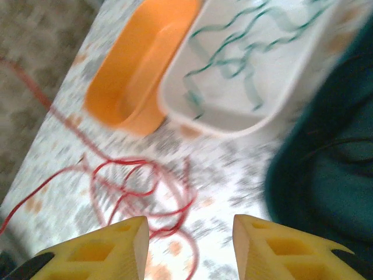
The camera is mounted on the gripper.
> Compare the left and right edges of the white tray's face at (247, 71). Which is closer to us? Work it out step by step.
Normal (right, down, forward): x=-0.53, y=-0.32, z=-0.79
Result: The right edge.
